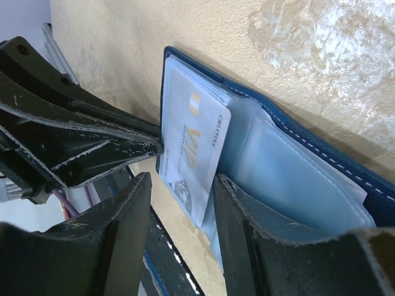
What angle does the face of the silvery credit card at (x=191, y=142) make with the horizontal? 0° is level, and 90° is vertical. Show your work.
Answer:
Normal (right, down, forward): x=-0.83, y=0.24, z=-0.51
Up: x=-0.81, y=0.18, z=-0.56
Result: 5 deg
